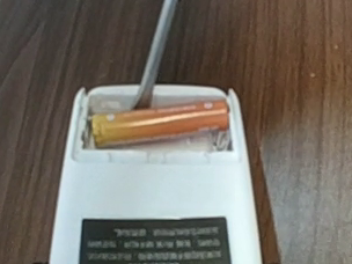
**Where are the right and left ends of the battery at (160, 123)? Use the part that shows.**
(229, 113) and (91, 132)

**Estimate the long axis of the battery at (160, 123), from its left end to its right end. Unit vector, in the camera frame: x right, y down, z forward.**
(0.99, -0.14, 0.10)

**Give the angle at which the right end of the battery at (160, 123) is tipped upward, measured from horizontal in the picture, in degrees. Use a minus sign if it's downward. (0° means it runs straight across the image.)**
8

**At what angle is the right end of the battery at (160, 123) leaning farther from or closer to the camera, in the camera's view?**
4° farther

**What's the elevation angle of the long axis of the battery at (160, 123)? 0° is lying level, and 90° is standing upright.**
23°

